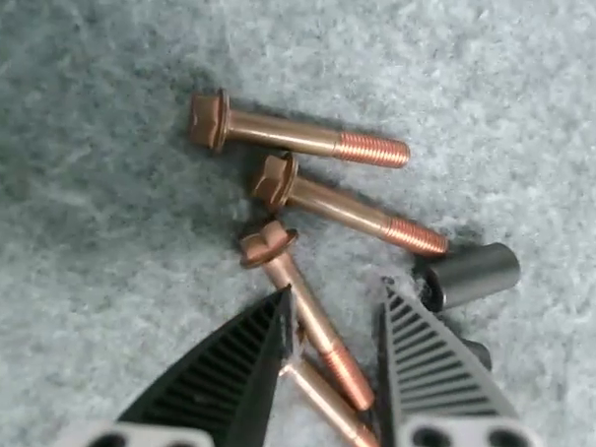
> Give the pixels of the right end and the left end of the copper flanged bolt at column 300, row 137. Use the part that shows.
column 409, row 156 and column 189, row 117
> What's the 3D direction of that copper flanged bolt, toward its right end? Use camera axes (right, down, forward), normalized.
x=0.92, y=0.09, z=0.38
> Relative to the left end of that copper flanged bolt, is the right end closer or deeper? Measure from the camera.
deeper
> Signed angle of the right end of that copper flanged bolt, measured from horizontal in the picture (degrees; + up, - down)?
-10
